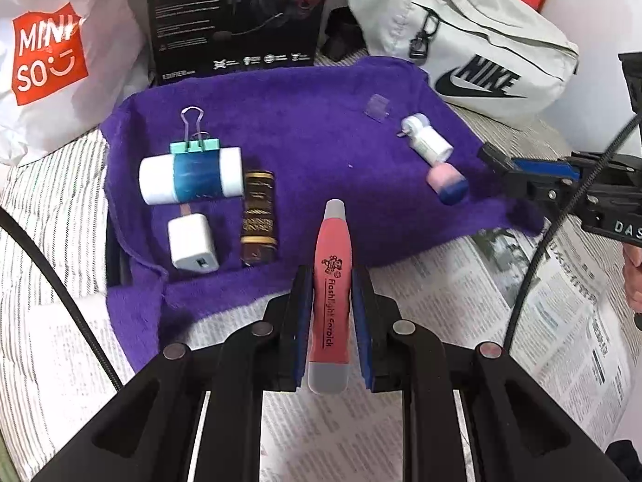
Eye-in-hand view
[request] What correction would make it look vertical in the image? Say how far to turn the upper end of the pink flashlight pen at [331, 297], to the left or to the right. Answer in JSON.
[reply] {"turn": "left", "degrees": 3}
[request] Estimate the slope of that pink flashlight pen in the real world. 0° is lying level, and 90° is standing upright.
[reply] 10 deg
